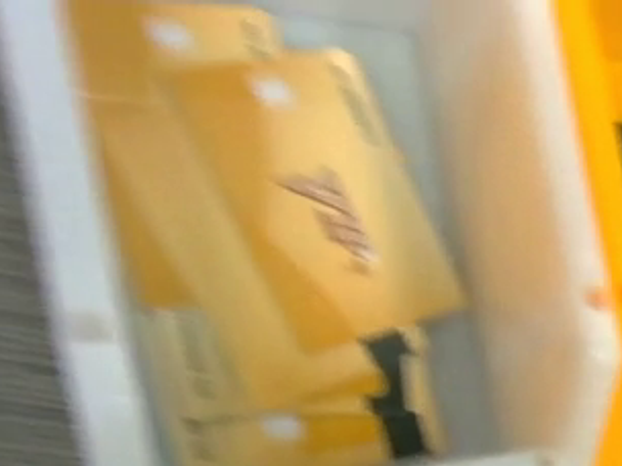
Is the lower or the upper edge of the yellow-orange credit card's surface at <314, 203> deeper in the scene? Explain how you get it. Normal (right, down, forward): [0.17, -0.36, -0.92]
Result: Upper
